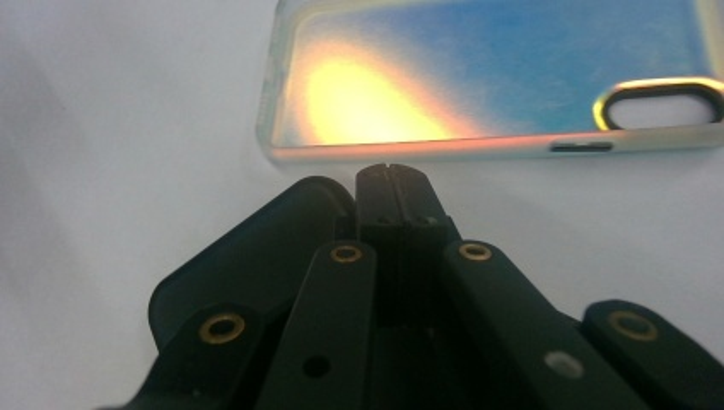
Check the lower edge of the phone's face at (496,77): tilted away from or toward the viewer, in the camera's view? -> toward
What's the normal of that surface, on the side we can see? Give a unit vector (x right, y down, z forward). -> (-0.25, -0.30, -0.92)
